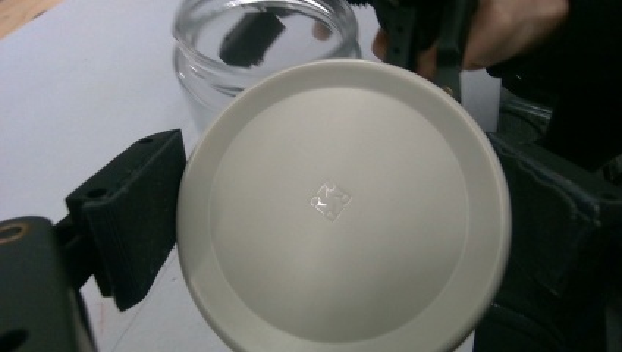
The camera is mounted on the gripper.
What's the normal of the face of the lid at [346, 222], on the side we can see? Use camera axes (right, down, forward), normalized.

(-0.12, -0.21, -0.97)

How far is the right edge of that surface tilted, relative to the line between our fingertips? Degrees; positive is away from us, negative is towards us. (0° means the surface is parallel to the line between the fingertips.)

-7

